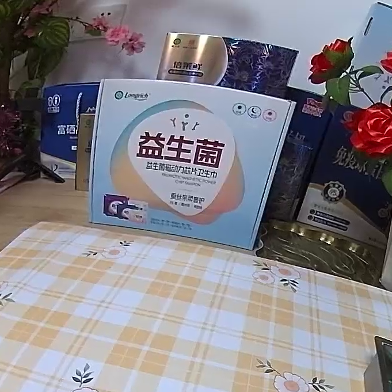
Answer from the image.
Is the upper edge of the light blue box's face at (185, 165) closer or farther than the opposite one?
Closer.
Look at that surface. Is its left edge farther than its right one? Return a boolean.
True
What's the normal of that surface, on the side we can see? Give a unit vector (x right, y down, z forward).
[-0.21, 0.28, -0.94]
